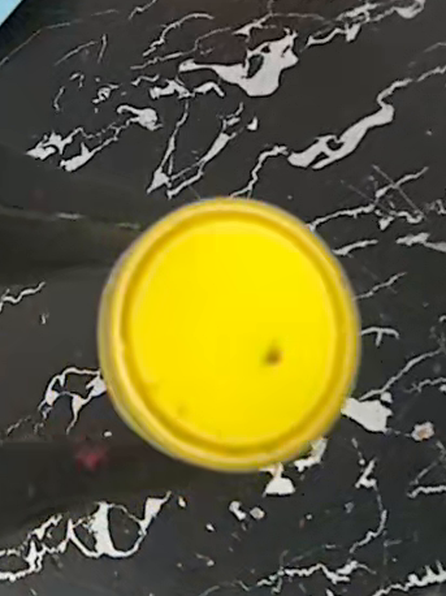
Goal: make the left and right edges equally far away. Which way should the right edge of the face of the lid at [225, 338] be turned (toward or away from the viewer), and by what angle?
Turn it toward the viewer by 7°

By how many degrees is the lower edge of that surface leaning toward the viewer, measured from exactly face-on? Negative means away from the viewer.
2

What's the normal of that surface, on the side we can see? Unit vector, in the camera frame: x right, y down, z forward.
x=0.12, y=-0.08, z=-0.99

